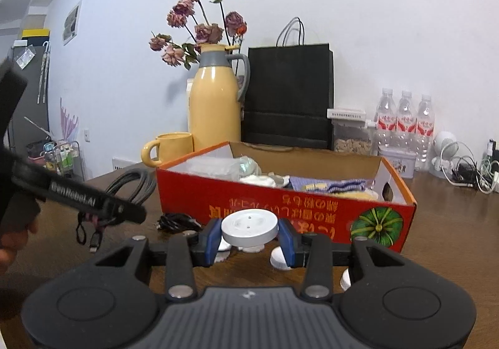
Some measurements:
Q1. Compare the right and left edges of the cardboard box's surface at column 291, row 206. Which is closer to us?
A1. The right edge

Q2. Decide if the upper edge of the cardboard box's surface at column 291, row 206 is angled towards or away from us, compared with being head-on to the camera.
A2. Towards us

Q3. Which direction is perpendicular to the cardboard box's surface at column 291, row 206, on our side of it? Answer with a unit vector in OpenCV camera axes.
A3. x=-0.37, y=0.32, z=-0.87

